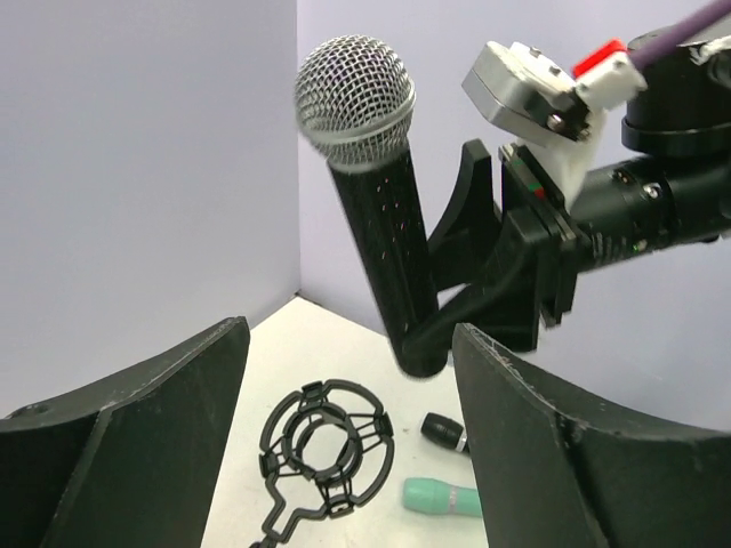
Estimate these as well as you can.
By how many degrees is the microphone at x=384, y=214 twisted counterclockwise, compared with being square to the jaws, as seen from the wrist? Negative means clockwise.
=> 14
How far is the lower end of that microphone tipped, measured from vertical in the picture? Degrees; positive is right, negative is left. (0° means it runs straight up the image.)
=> 15
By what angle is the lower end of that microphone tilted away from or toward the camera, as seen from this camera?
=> 45° away from the camera
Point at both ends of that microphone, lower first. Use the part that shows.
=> x=428, y=377 and x=335, y=38
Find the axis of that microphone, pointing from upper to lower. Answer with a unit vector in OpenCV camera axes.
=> x=0.24, y=0.67, z=0.70
